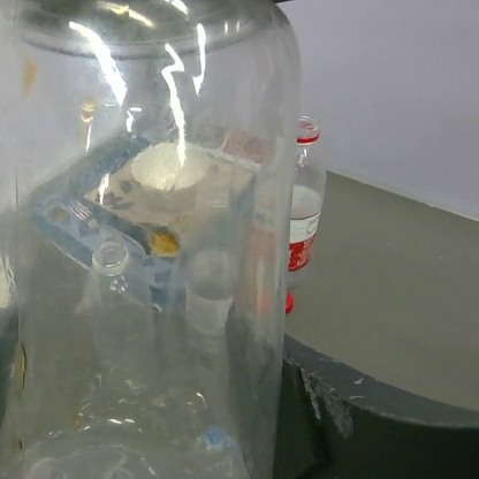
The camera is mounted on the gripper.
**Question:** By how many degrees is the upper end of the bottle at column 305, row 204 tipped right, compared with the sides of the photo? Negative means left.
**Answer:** 5

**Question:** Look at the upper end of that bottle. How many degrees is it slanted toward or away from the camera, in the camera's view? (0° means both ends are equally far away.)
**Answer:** Toward by 32°

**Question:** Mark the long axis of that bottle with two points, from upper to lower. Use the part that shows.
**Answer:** column 313, row 116 and column 298, row 288

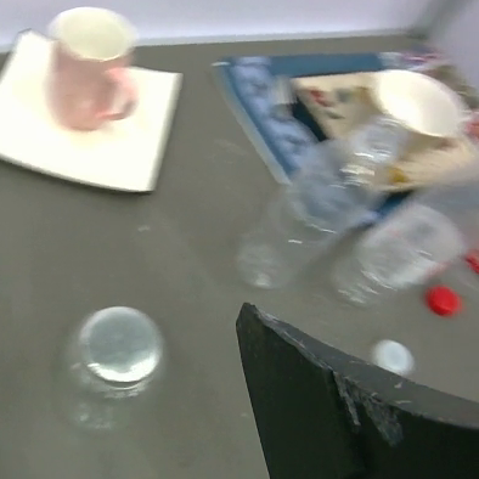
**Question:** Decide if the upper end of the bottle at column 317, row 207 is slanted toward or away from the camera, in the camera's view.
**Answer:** Toward

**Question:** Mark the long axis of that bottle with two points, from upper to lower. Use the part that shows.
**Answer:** column 397, row 123 and column 247, row 281

